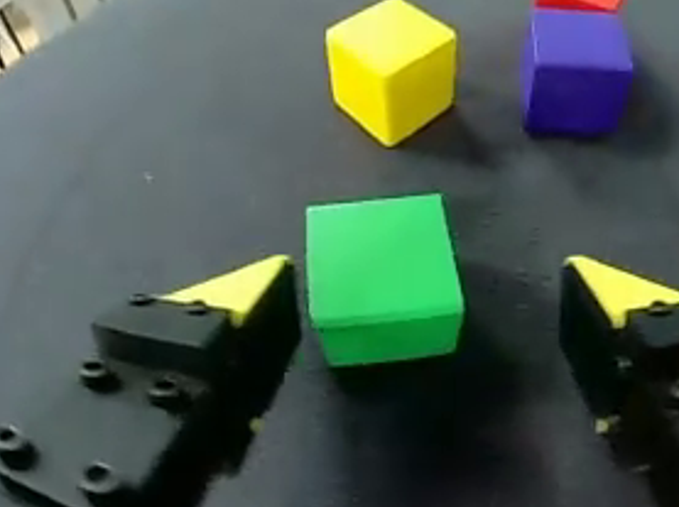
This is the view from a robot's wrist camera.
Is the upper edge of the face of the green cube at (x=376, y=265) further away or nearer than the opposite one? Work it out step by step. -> Normal (right, down, forward): x=-0.13, y=-0.48, z=-0.87
Result: further away
